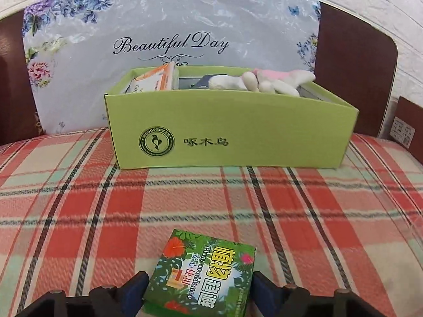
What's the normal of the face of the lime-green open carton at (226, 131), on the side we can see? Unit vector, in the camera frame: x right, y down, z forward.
(0.12, 0.54, -0.83)
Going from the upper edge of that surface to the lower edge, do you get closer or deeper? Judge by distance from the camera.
deeper
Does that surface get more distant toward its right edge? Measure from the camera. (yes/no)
yes
